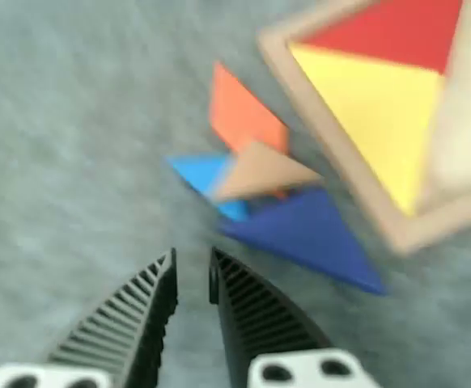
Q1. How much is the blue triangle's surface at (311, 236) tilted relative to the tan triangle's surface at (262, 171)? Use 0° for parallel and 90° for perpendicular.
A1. 4°

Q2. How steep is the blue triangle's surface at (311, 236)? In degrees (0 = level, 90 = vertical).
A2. 3°

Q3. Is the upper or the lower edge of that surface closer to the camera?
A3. Lower

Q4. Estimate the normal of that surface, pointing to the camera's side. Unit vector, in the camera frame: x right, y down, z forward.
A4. [-0.06, -0.33, -0.94]

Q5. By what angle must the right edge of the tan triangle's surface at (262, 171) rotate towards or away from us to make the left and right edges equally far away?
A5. 0°

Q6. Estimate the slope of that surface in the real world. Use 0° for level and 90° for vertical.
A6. 1°

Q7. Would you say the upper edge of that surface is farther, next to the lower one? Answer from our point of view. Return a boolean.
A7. True

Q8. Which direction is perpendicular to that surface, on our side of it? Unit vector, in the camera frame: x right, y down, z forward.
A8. [-0.07, -0.27, -0.96]

